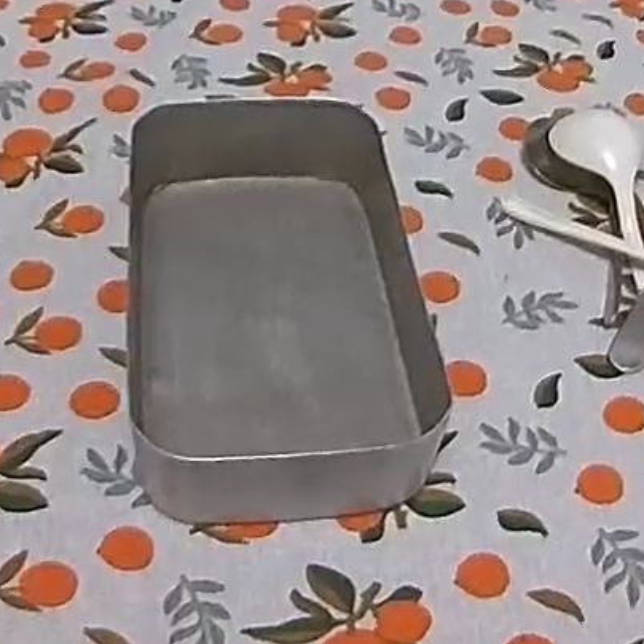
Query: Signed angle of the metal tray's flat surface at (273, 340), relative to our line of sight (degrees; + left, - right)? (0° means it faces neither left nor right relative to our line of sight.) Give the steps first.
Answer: Normal (right, down, forward): x=0.08, y=-0.61, z=-0.79
Result: -3
